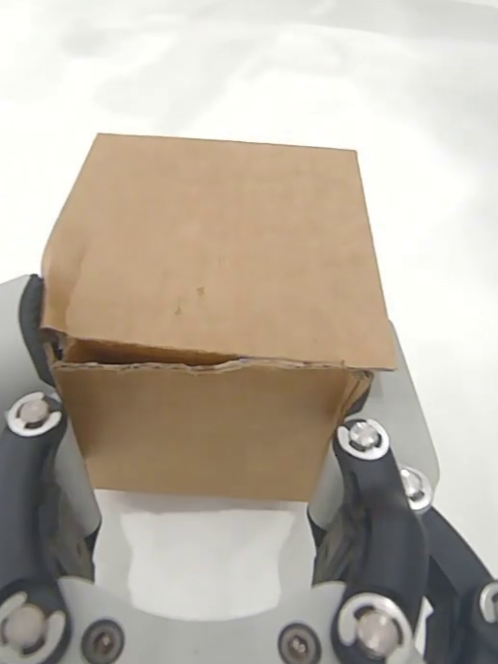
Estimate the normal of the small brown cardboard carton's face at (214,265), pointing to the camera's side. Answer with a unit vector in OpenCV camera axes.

x=0.10, y=-0.58, z=-0.81

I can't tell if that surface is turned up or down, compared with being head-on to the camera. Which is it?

up

